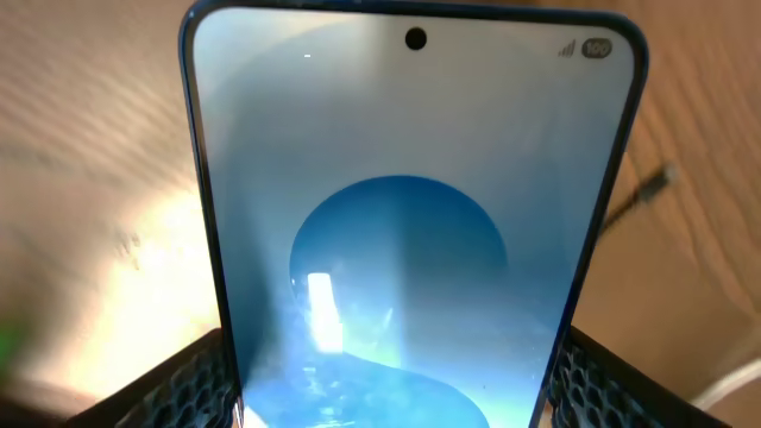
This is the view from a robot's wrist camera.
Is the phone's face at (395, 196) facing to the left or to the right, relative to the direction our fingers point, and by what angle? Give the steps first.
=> Normal (right, down, forward): (-0.03, 0.39, -0.92)
Fingers: (0.01, -0.44, 0.90)
Result: Left by 1°.
